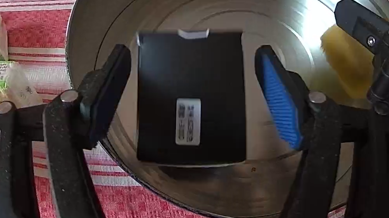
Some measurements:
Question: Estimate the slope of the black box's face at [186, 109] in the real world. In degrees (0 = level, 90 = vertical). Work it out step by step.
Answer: Normal (right, down, forward): (0.01, 0.01, -1.00)
Up: (0.06, -0.37, -0.93)
Result: 23 degrees

